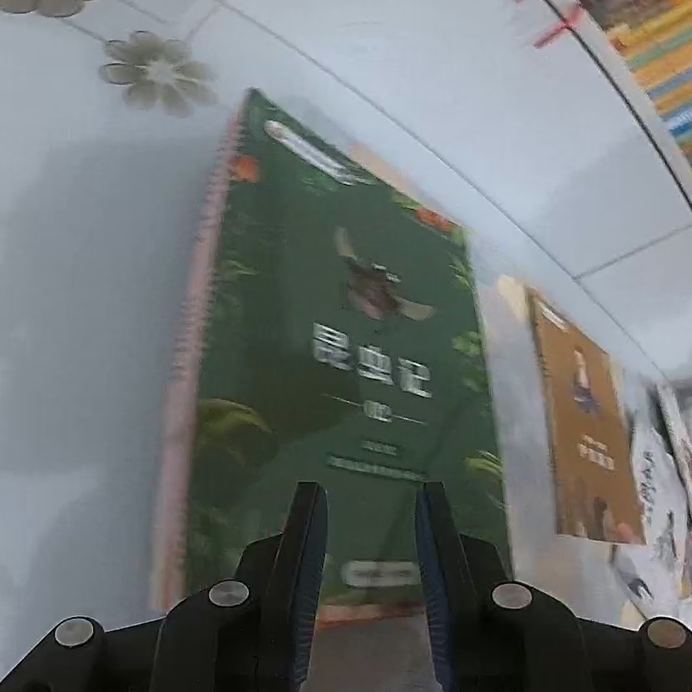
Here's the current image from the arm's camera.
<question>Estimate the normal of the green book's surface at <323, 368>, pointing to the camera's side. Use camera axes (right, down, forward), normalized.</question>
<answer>x=0.65, y=-0.35, z=-0.67</answer>
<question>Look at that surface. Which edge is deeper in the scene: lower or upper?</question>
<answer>upper</answer>
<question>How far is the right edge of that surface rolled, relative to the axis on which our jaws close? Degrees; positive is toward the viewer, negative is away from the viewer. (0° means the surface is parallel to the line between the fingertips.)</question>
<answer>-42</answer>
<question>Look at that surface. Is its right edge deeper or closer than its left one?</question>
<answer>deeper</answer>
